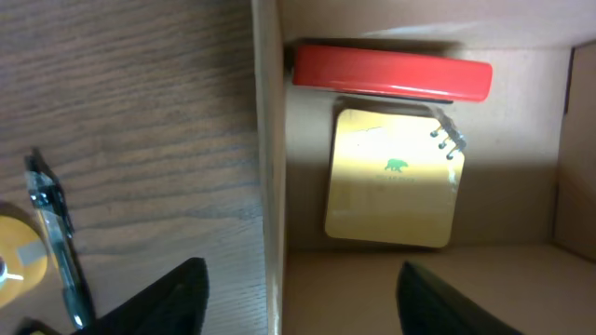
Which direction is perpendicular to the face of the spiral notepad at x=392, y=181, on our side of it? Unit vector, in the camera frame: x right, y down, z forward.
(-0.02, 0.19, -0.98)

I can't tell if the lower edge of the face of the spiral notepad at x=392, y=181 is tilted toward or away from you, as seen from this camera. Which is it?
Away

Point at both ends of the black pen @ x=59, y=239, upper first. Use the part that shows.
x=33, y=152 and x=85, y=326

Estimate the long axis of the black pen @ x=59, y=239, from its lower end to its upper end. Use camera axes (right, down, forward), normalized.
(-0.16, -0.98, -0.15)

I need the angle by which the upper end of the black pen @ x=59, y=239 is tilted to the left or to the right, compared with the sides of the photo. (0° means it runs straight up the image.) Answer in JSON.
{"direction": "left", "degrees": 16}

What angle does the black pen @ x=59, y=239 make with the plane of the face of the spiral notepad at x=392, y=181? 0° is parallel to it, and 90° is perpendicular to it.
2°

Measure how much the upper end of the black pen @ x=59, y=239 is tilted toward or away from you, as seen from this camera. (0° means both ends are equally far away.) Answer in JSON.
{"direction": "toward", "degrees": 12}

